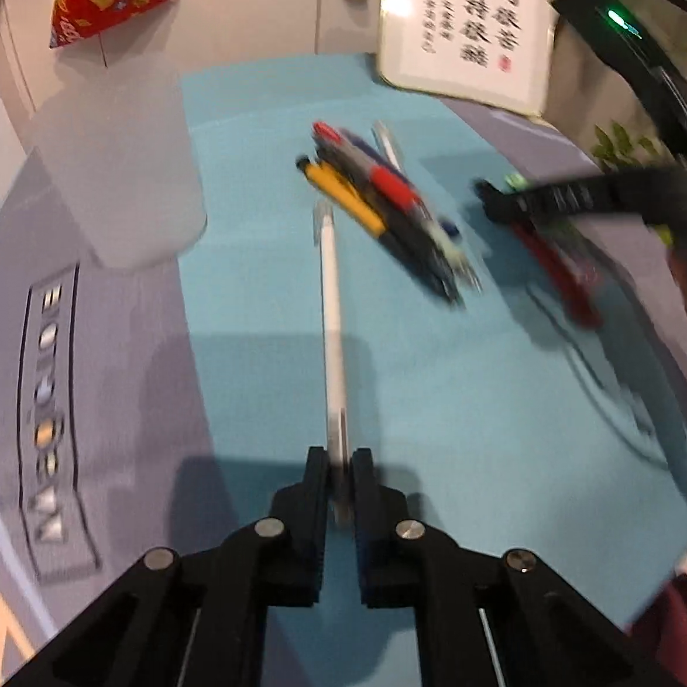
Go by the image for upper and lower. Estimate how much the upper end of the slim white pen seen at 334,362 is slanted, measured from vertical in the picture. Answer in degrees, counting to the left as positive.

3

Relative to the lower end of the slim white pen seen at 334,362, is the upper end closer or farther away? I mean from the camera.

Farther away

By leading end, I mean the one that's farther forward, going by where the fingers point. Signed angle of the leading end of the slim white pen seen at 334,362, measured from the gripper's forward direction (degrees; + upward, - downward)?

49

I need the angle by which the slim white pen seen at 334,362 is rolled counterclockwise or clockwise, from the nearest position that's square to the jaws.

4 degrees CCW

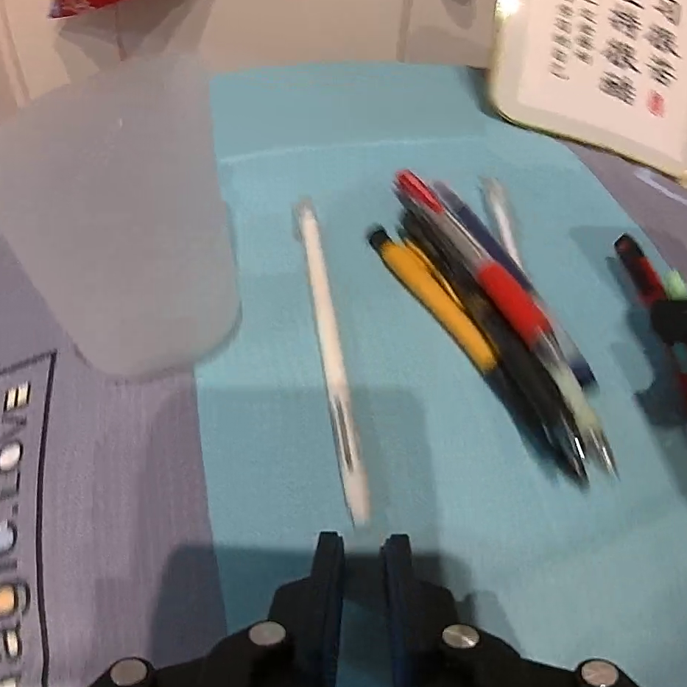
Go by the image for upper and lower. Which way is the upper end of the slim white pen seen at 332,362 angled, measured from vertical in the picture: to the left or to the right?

Left

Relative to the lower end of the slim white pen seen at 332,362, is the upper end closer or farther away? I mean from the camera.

Farther away

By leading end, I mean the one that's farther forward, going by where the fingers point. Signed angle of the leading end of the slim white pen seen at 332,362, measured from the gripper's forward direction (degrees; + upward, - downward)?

51

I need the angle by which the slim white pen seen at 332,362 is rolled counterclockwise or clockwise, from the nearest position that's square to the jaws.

13 degrees CCW

